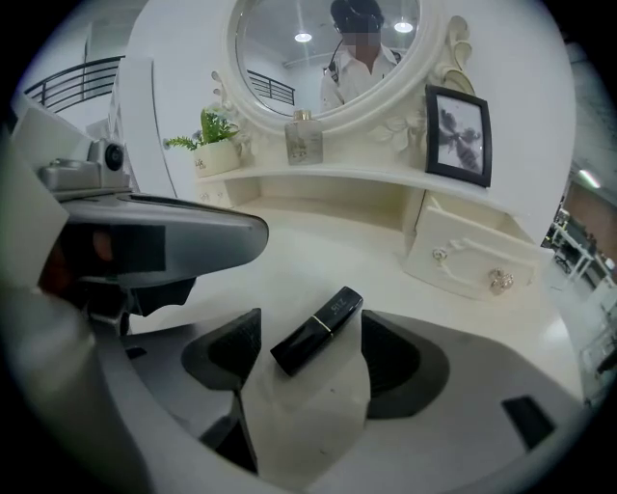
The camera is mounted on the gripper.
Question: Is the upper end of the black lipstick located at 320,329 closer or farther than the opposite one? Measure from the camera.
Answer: Farther.

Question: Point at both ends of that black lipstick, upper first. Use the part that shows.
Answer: 354,291 and 280,367

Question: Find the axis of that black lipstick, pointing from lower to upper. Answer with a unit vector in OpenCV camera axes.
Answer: [0.71, -0.49, 0.50]

